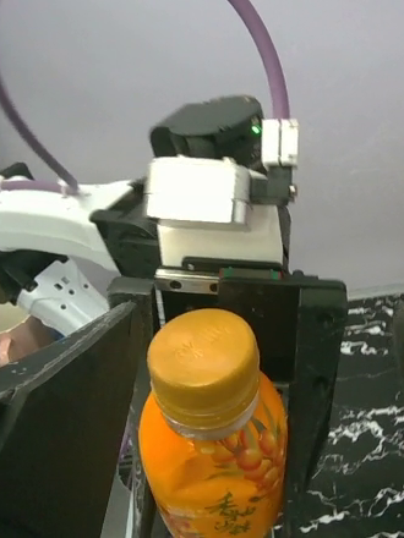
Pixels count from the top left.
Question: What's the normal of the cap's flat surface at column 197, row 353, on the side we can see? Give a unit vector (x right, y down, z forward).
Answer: (-0.13, -0.73, -0.67)

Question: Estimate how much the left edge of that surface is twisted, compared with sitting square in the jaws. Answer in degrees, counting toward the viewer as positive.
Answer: -2

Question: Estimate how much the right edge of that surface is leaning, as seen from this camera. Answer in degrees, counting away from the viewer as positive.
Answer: -10

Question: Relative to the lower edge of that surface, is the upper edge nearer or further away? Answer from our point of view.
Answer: further away

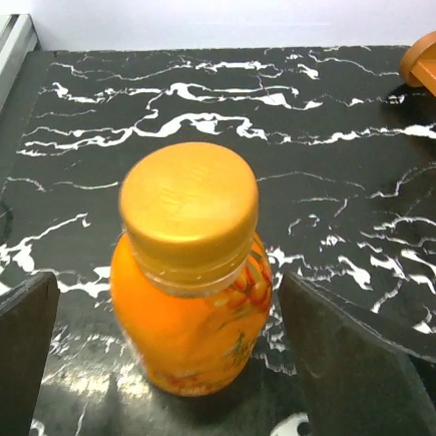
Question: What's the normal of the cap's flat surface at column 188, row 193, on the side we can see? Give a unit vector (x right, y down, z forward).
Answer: (-0.06, -0.56, -0.83)

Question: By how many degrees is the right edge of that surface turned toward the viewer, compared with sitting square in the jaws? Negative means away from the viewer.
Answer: 9

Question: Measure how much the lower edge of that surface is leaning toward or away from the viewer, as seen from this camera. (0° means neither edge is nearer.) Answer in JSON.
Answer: {"direction": "toward", "degrees": 38}

